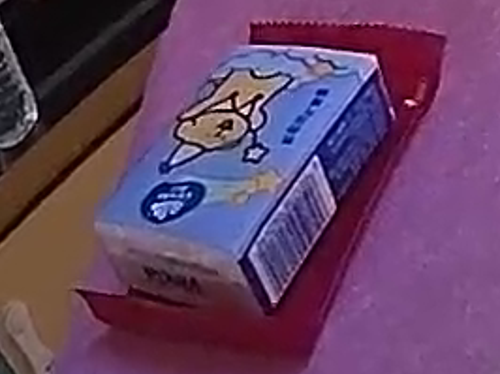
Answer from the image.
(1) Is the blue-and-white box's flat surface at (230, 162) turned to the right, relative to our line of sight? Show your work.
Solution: Normal (right, down, forward): x=-0.38, y=-0.74, z=-0.56
Result: no
